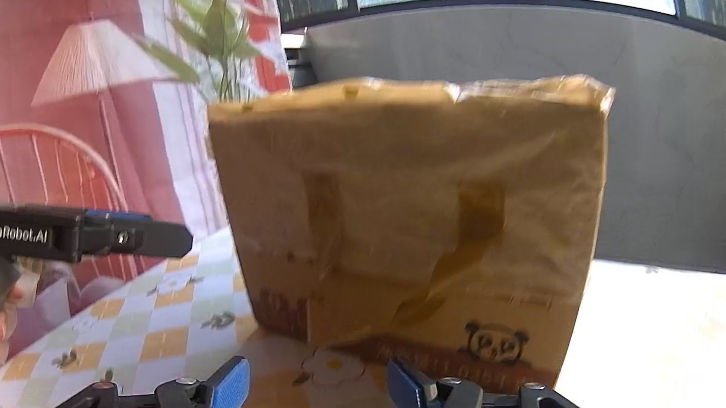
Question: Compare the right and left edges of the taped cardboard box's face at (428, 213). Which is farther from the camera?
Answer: Left.

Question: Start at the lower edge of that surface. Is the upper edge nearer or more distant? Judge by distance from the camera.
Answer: Nearer.

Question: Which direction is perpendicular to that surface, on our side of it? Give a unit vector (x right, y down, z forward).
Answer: x=-0.44, y=0.34, z=-0.83

